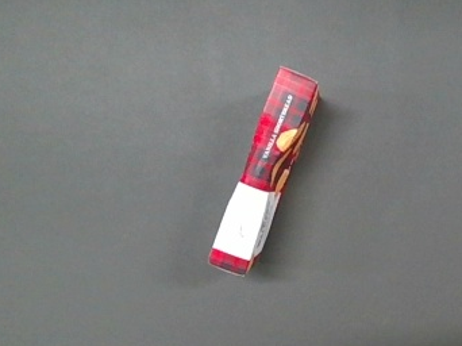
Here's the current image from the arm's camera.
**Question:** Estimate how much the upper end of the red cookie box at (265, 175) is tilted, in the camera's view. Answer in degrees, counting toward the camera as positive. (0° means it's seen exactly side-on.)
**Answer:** 1

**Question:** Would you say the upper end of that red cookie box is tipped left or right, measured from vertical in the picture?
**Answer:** right

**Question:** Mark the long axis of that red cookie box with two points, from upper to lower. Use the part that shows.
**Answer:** (304, 75) and (228, 271)

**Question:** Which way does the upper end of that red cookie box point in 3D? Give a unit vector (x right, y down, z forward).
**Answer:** x=0.36, y=-0.93, z=-0.03

